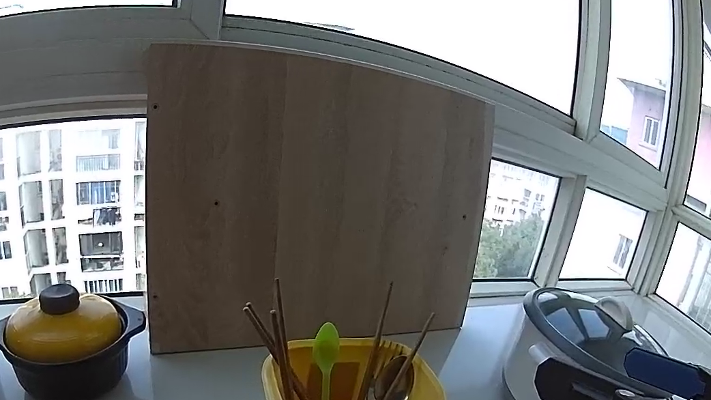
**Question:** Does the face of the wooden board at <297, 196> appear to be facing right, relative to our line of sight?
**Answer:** Yes

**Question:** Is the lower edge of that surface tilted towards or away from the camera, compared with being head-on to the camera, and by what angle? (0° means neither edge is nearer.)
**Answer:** 8° away

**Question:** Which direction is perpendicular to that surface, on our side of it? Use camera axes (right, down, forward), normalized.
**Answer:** [0.48, 0.14, -0.86]

